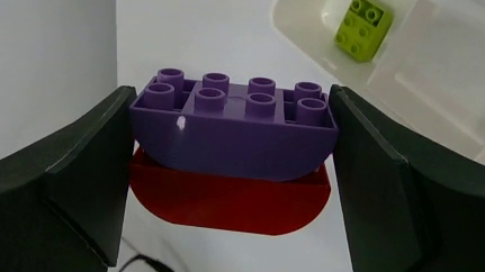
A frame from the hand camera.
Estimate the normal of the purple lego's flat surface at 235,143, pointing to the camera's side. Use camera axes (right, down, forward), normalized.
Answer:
(-0.05, 0.47, -0.88)
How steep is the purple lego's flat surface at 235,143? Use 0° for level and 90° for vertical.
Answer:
45°.
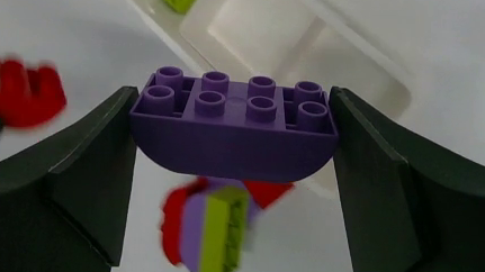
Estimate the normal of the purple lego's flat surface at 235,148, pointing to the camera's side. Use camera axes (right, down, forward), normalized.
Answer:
(-0.04, 0.58, -0.81)
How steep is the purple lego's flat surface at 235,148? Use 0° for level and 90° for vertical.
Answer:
35°.
